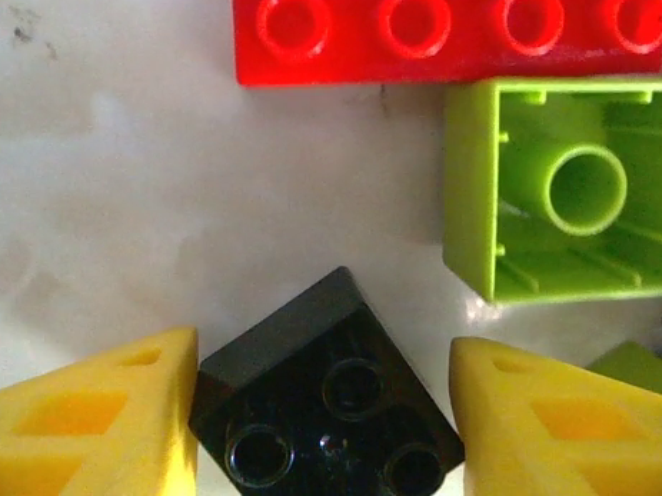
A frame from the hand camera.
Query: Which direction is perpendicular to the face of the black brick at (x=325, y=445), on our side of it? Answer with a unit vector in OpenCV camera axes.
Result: (0.11, 0.19, -0.98)
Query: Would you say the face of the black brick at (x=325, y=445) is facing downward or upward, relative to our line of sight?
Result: down
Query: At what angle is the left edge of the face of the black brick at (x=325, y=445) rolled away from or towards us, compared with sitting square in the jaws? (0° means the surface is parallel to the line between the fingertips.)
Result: towards by 6°
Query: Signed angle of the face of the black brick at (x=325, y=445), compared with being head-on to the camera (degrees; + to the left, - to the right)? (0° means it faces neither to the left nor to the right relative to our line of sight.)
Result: -7
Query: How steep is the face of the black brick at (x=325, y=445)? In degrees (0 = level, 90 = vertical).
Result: 4°
